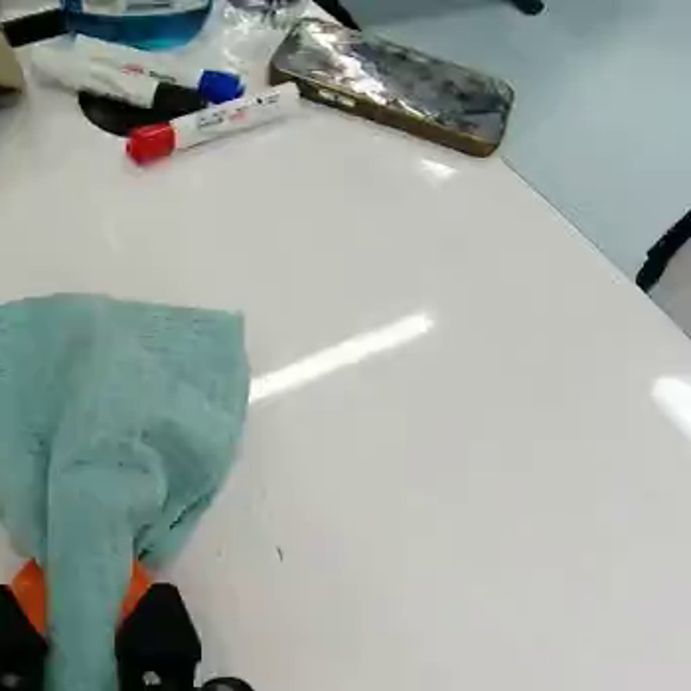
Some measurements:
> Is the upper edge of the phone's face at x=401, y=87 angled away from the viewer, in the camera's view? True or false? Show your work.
Normal (right, down, forward): x=0.43, y=-0.56, z=-0.71
Result: True
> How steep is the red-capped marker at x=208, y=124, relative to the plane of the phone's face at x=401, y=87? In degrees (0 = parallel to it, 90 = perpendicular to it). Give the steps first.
Ends: right x=298, y=97; left x=126, y=151
Axis, left to right (right, down, forward): x=0.71, y=-0.28, z=0.64
Other normal: x=0.43, y=-0.56, z=-0.71
Result: 0°
